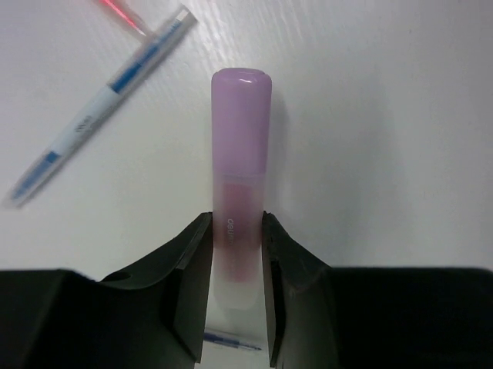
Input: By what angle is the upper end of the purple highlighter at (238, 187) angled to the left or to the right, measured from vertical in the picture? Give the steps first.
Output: Ends: upper (240, 68); lower (235, 307)
Result: 1° right
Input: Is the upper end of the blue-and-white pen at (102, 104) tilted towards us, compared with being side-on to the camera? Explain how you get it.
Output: Ends: upper (190, 12); lower (6, 205)
Axis, lower to upper (right, down, forward): (0.76, -0.61, -0.24)
Result: yes
